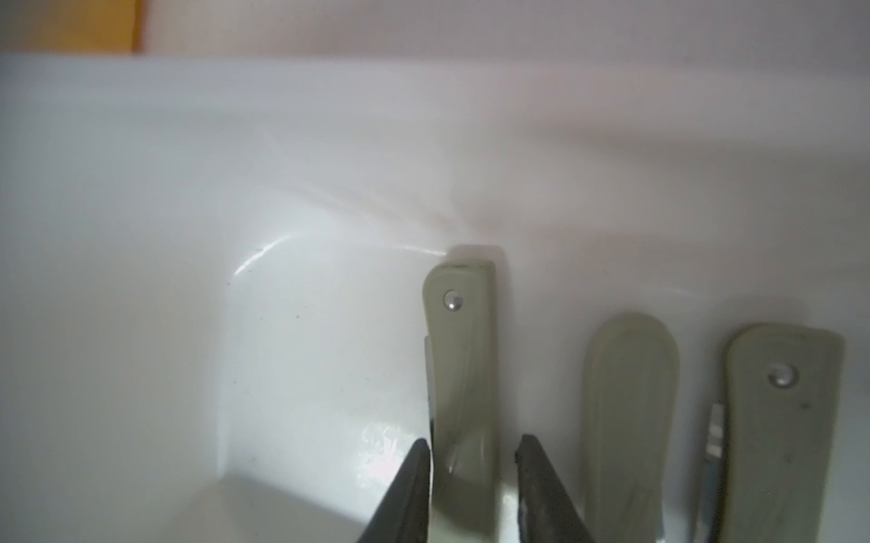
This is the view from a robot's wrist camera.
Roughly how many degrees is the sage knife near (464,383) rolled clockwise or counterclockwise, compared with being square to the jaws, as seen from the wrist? Counterclockwise by 1°
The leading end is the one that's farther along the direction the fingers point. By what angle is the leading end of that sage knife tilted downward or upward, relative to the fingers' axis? Upward by 58°
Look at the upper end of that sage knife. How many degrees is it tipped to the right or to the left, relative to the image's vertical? To the left by 1°
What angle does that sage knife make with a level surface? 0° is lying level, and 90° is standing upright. 10°
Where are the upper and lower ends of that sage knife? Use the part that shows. (462,260) and (466,540)
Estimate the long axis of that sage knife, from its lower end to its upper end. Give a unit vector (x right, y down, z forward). [0.00, -0.99, 0.11]
